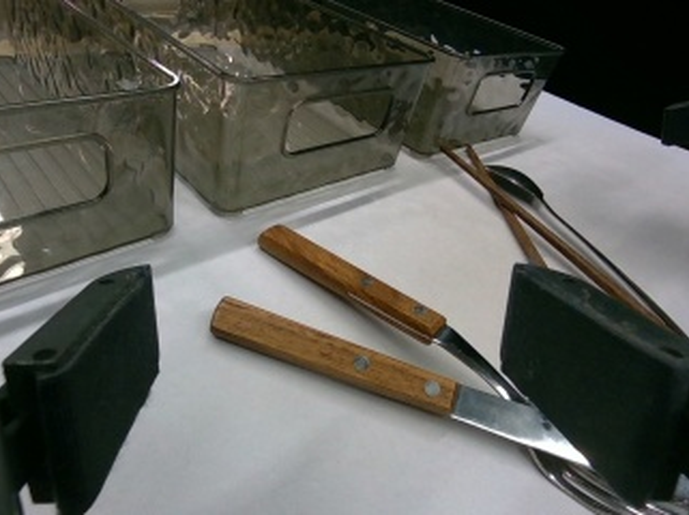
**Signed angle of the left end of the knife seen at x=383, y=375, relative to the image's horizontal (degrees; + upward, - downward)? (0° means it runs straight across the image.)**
20

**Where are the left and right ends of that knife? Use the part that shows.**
x=213, y=313 and x=590, y=449

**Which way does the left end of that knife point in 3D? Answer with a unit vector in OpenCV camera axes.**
(-0.95, -0.32, 0.04)

